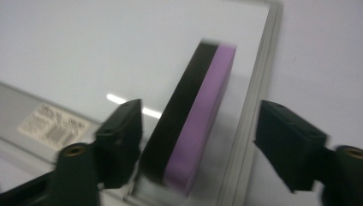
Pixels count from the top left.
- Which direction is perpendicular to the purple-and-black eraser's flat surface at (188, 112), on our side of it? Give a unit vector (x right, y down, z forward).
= x=-0.04, y=-0.53, z=-0.85
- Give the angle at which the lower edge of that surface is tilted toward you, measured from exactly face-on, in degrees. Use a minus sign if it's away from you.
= 29
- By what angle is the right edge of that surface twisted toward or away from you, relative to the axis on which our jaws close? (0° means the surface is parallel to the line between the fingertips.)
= Toward me by 3 degrees.
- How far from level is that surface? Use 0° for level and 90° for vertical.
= 1 degree.
